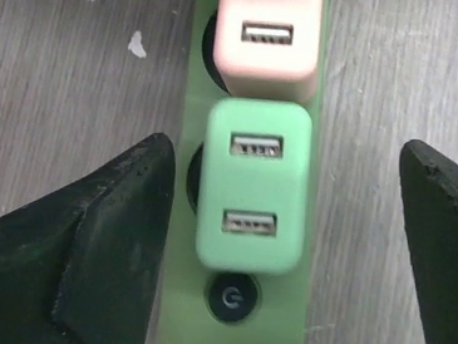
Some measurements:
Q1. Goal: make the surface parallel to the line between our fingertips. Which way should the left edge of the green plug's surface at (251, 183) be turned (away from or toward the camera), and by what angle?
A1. 0°

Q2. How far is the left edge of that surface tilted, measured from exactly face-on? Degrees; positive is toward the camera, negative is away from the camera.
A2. -4

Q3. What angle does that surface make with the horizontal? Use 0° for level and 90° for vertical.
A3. 2°

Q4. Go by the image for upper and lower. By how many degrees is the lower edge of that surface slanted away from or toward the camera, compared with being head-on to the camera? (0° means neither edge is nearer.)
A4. away by 1°

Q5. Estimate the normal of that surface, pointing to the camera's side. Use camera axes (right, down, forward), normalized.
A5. [-0.12, 0.00, -0.99]

